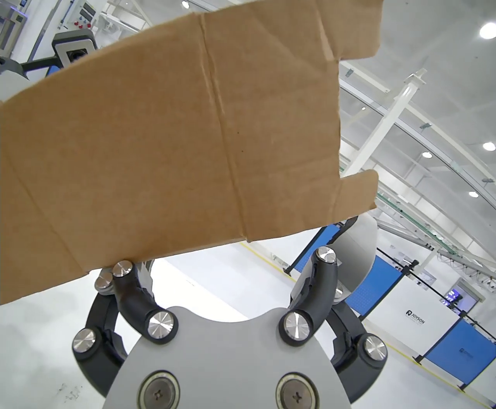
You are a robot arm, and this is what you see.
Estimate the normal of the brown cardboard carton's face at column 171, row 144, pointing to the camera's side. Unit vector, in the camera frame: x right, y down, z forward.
(0.07, 0.40, -0.91)
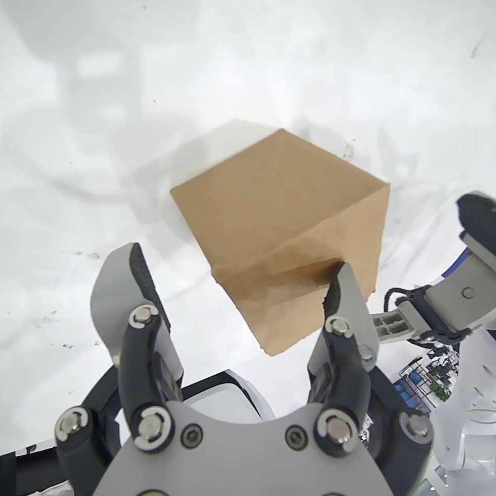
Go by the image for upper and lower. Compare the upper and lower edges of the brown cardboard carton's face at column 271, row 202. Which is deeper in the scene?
upper
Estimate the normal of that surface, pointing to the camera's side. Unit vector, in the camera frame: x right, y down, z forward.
(-0.25, -0.60, -0.76)
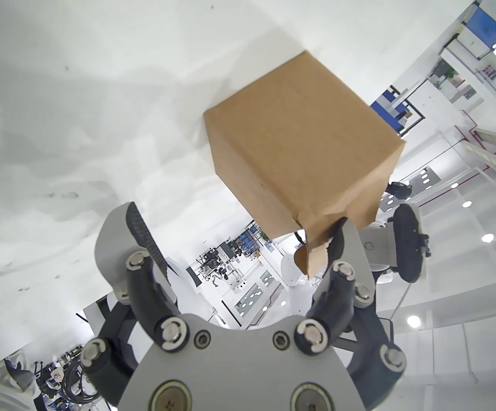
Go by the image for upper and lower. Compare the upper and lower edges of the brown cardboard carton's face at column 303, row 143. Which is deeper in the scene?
upper
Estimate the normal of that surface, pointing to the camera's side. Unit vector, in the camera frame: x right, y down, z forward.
(0.05, -0.24, -0.97)
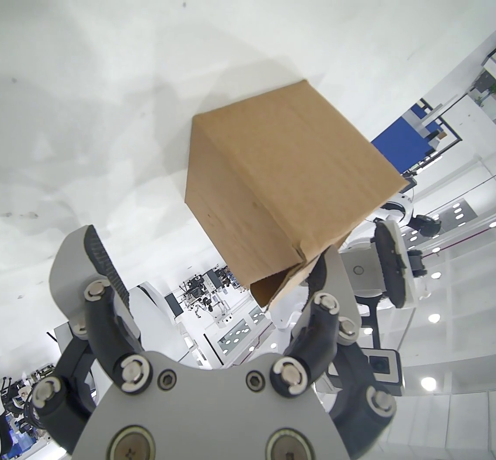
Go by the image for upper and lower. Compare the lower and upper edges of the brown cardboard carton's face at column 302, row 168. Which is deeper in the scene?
upper
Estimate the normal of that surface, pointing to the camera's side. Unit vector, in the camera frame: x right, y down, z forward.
(0.27, -0.38, -0.88)
